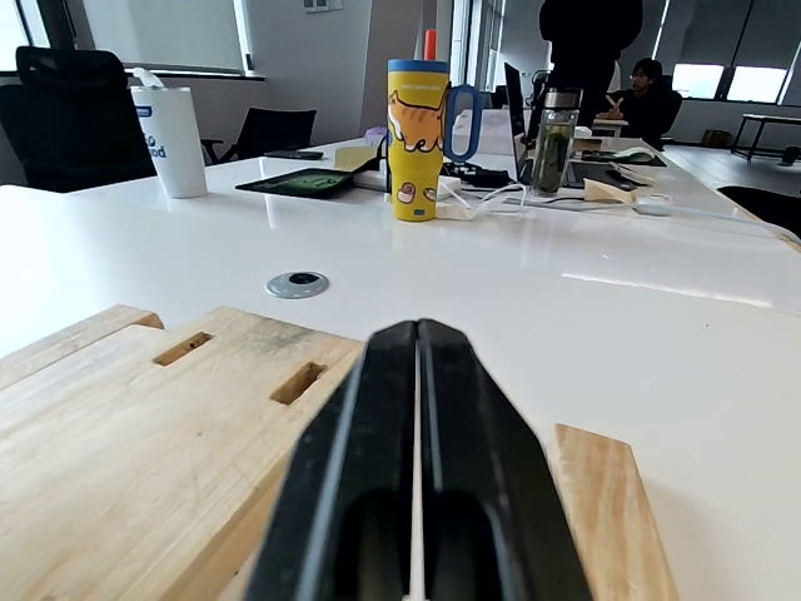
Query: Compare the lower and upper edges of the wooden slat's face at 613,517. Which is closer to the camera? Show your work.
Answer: Normal (right, down, forward): [-0.02, -0.88, -0.48]
Result: the lower edge
